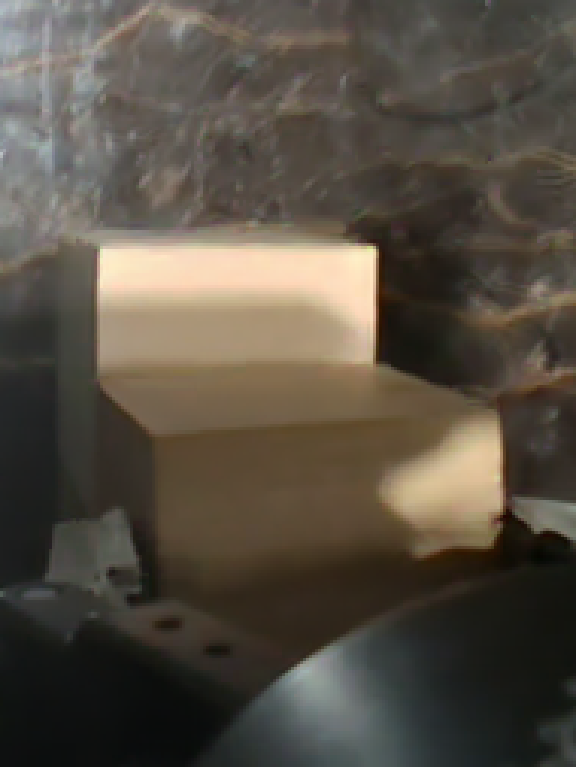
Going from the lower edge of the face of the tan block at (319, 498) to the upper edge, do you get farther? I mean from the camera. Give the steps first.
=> Normal (right, down, forward): [0.33, 0.10, -0.94]
Result: no
